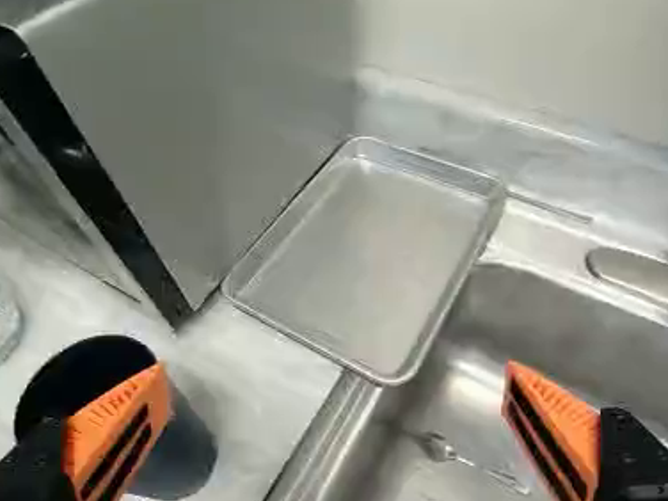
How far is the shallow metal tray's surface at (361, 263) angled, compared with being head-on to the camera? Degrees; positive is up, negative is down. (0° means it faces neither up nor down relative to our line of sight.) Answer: 37
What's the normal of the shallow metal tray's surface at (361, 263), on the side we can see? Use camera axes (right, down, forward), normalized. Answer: [-0.04, -0.63, -0.78]
